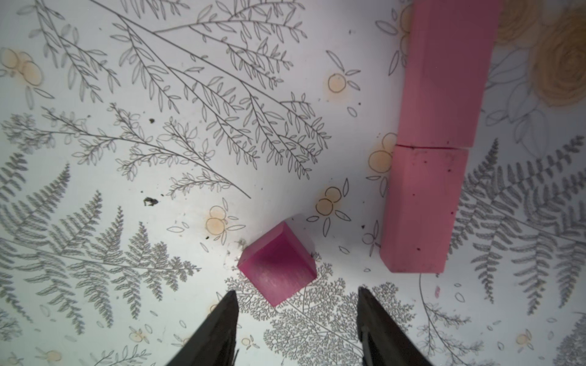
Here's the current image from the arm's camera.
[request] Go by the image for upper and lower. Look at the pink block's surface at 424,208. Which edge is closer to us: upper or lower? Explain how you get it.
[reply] Normal (right, down, forward): [-0.01, 0.23, -0.97]
Result: upper
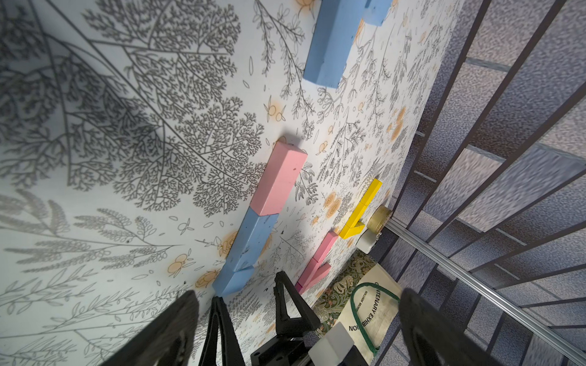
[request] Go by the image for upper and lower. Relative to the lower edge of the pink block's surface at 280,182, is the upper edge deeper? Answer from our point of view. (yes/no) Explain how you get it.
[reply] Normal (right, down, forward): [0.68, 0.51, -0.52]
Result: no
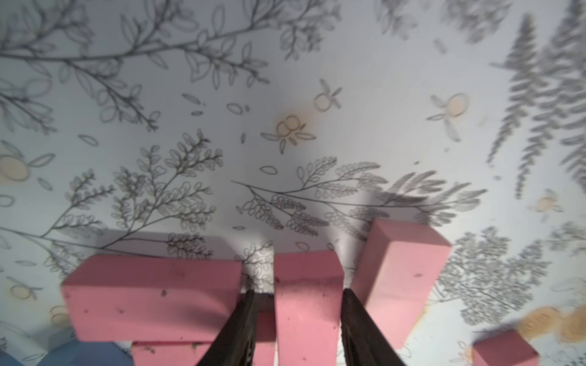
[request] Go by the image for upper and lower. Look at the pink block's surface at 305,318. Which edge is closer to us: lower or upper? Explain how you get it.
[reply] Normal (right, down, forward): [0.07, 0.32, -0.94]
Result: upper
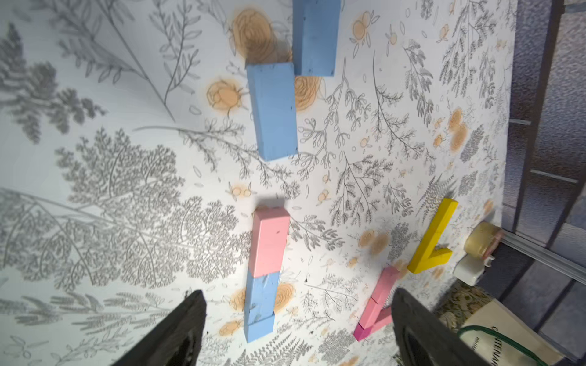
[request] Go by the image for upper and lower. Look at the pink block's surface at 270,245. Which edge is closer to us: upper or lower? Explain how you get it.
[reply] Normal (right, down, forward): [0.46, 0.39, -0.80]
Result: upper
